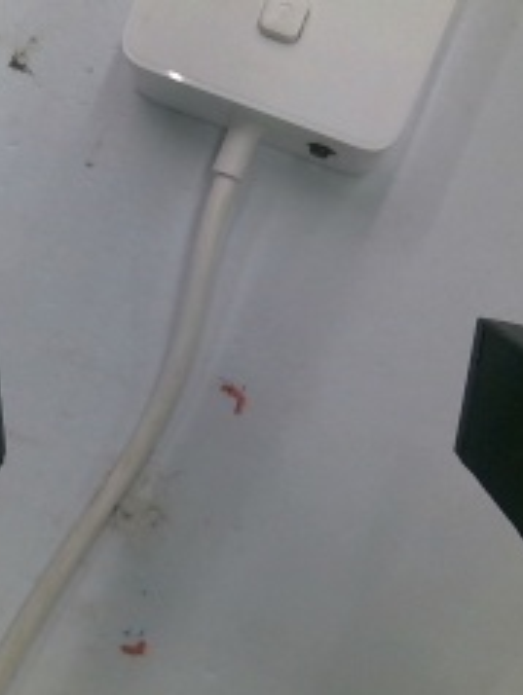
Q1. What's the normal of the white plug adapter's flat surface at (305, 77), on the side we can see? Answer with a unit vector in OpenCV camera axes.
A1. x=0.04, y=0.04, z=-1.00

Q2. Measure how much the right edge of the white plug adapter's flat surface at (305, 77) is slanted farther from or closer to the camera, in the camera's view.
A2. Farther by 6 degrees

